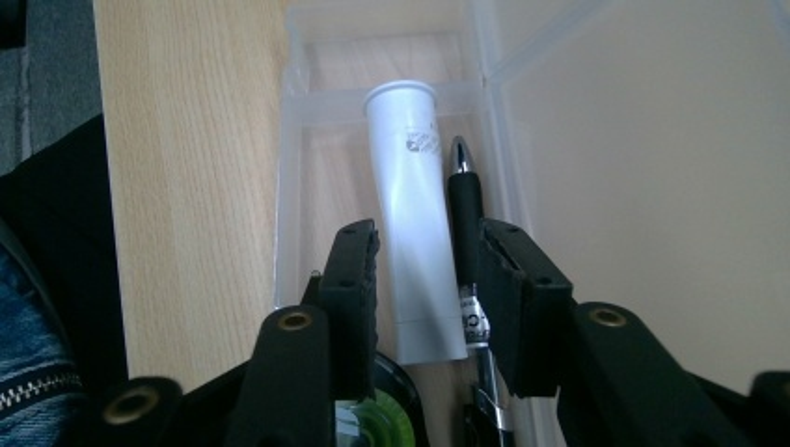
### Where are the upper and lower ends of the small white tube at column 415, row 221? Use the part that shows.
column 399, row 81 and column 431, row 361

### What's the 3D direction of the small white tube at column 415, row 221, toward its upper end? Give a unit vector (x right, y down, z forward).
x=-0.10, y=-0.97, z=0.24

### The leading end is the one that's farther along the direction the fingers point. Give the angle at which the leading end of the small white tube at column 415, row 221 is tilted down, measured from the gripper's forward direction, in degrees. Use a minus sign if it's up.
-58

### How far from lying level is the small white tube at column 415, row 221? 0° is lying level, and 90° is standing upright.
4°

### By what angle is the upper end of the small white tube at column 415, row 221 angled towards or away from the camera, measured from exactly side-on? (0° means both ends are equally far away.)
15° away

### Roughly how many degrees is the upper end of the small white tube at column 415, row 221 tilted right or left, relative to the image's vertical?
7° left

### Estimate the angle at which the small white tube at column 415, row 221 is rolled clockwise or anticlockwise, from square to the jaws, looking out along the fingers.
7° anticlockwise

